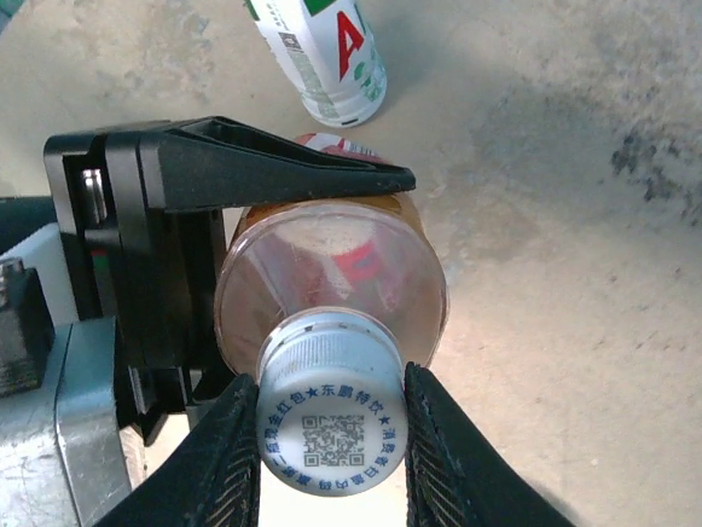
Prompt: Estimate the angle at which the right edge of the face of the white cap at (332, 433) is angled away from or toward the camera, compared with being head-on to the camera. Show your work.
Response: Normal (right, down, forward): [0.05, 0.33, -0.94]
Result: Away by 1°.

